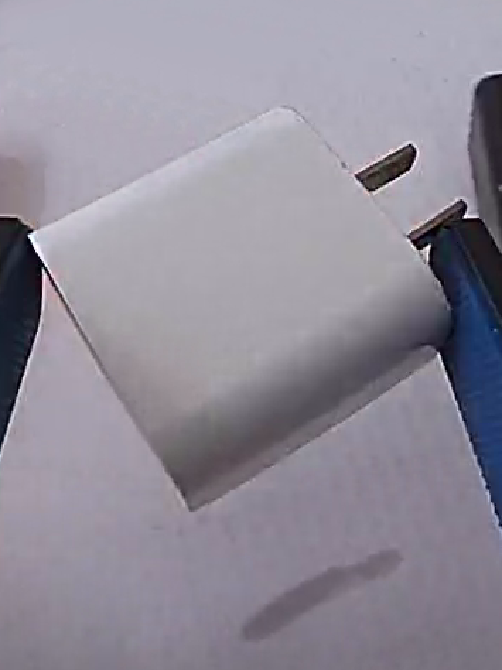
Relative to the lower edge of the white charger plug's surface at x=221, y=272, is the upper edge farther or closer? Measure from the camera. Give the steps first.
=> Normal (right, down, forward): [-0.03, -0.37, -0.93]
Result: farther
